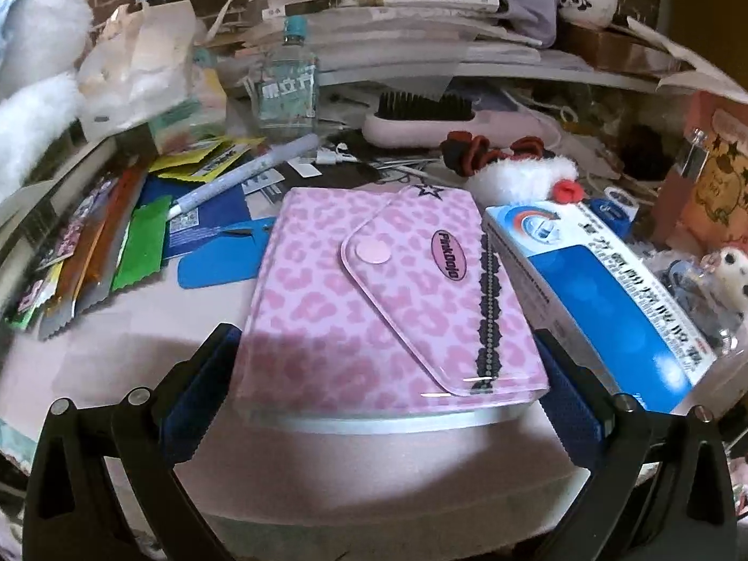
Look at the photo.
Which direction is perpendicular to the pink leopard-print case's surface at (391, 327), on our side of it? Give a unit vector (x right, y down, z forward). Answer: (0.02, -0.66, -0.75)
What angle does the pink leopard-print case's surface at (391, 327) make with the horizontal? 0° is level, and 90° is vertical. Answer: 2°
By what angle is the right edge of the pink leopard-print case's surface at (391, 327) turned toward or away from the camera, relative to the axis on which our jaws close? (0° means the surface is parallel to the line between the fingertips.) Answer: 1° away
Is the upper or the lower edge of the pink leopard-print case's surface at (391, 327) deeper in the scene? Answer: Upper
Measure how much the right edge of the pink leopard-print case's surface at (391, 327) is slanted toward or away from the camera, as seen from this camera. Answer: 4° away
